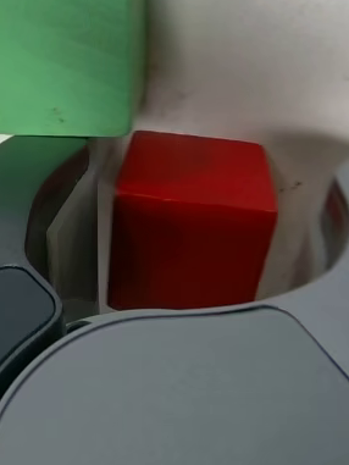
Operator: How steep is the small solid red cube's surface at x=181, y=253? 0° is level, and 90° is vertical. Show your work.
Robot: Normal (right, down, forward): [-0.04, 0.50, -0.87]
Up: [-0.05, 0.57, -0.82]
Result: 5 degrees
